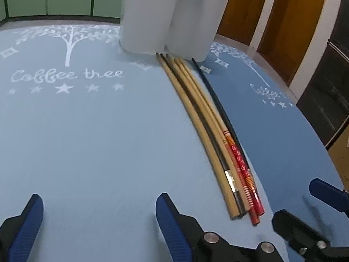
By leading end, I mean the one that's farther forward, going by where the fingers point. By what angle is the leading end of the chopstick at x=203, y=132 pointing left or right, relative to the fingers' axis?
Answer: 4 deg left
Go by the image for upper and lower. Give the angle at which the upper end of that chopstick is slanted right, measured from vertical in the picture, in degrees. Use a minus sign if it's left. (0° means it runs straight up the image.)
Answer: -25
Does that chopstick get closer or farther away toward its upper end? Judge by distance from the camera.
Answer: Farther away
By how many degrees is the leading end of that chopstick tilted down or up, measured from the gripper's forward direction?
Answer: 36 deg up
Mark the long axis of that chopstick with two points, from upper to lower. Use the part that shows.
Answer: x=159, y=52 and x=236, y=217
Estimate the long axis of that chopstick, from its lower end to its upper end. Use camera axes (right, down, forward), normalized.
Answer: [-0.29, -0.74, 0.61]
